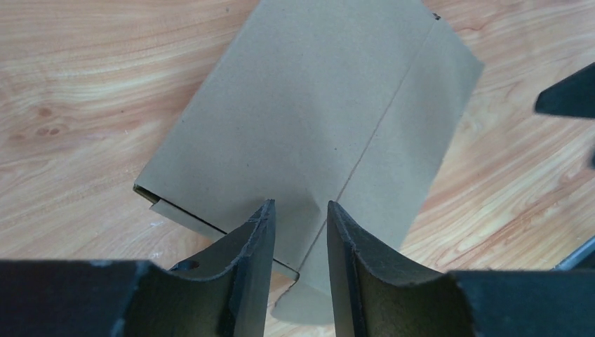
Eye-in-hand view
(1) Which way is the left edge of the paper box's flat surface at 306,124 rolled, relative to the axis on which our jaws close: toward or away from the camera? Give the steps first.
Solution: Normal (right, down, forward): (0.28, -0.05, -0.96)
Line between the fingertips: (1.00, 0.01, -0.01)
Result: Toward the camera
